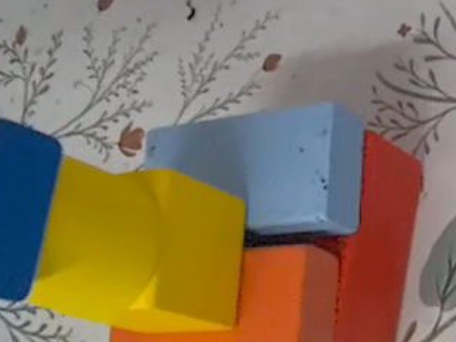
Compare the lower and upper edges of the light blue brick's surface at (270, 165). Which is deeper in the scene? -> The upper edge
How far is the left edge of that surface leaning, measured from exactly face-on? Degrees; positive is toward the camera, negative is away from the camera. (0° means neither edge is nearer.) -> -37
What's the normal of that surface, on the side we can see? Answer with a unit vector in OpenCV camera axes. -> [-0.61, -0.28, -0.74]
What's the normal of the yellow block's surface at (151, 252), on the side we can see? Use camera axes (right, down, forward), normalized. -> [0.76, -0.07, -0.65]
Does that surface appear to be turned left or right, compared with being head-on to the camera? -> Right
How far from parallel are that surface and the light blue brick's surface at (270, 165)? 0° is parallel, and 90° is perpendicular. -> 88°
